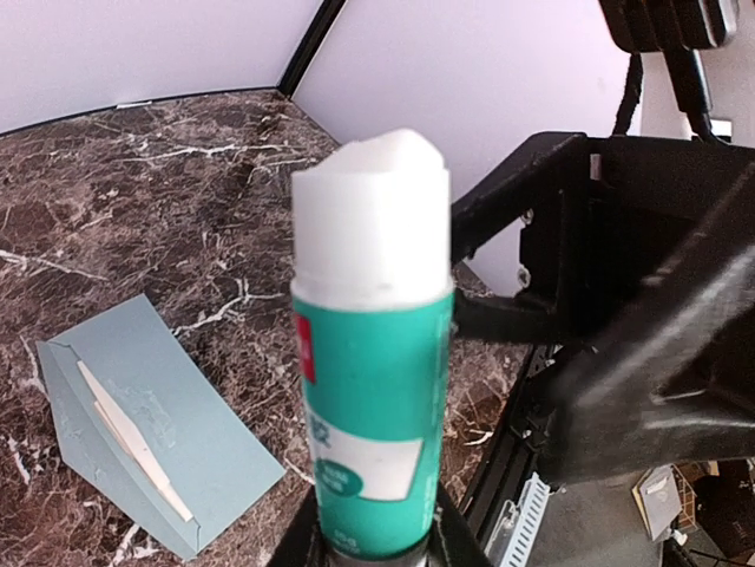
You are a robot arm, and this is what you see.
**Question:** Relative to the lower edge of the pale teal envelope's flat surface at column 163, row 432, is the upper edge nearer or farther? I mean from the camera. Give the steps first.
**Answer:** Normal (right, down, forward): x=0.51, y=-0.59, z=-0.63
Result: Farther

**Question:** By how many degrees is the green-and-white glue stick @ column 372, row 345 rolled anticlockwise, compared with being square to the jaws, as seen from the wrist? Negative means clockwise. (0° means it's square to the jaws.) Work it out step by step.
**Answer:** Ends: upper column 369, row 129; lower column 374, row 560
Axis, lower to upper (right, down, forward): x=-0.01, y=-0.96, z=-0.28
Fingers: x=-0.02, y=-0.40, z=0.92
Result: 0

